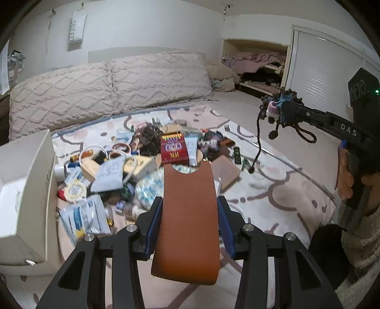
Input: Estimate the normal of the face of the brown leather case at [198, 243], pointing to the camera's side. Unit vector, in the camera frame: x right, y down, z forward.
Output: [0.06, -0.72, -0.69]
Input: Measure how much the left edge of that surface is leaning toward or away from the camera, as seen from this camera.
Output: 6° toward.
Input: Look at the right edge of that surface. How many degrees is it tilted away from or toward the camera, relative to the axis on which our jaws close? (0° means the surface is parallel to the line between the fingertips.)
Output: 2° away.
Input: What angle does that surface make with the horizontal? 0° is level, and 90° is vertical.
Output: 9°.
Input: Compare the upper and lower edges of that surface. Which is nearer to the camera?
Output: Lower.
